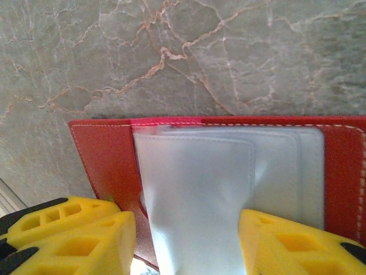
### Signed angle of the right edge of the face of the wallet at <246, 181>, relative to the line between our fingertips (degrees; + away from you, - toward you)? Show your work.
Normal (right, down, forward): x=-0.54, y=0.31, z=-0.78
Line between the fingertips: x=1.00, y=0.00, z=-0.01
Result: -32

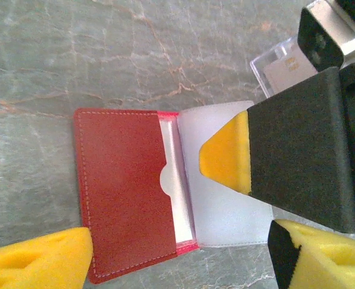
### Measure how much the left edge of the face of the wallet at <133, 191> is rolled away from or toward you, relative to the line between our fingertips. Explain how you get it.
Normal (right, down, forward): x=0.47, y=-0.22, z=-0.85
Line between the fingertips: x=1.00, y=-0.02, z=-0.02
Result: toward by 30 degrees

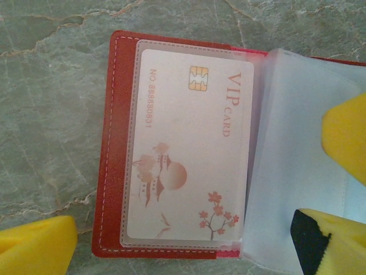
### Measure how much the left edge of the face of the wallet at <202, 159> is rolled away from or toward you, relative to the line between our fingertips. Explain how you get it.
Normal (right, down, forward): x=0.07, y=-0.04, z=-1.00
Line between the fingertips: x=1.00, y=-0.02, z=-0.01
Result: toward by 5 degrees

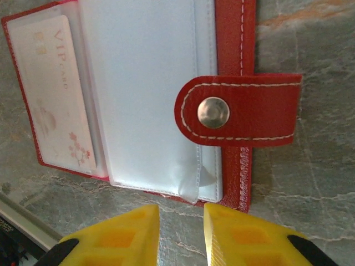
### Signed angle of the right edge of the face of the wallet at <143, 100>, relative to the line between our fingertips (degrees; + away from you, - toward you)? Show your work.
Normal (right, down, forward): x=-0.40, y=0.29, z=-0.87
Line between the fingertips: x=1.00, y=0.00, z=-0.01
Result: -23

